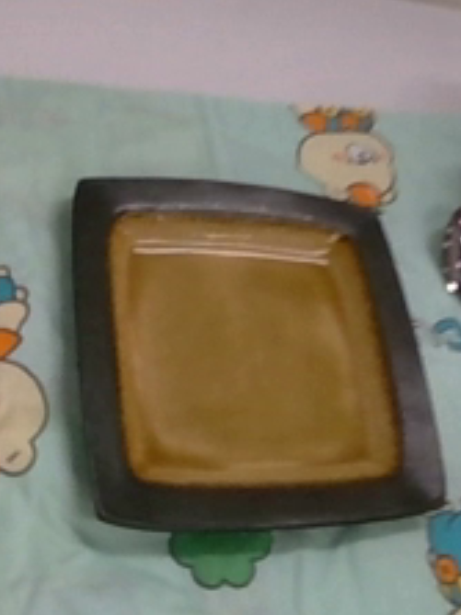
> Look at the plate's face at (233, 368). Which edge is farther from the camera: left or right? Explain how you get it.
Normal (right, down, forward): [0.35, -0.45, -0.82]
Result: The right edge.
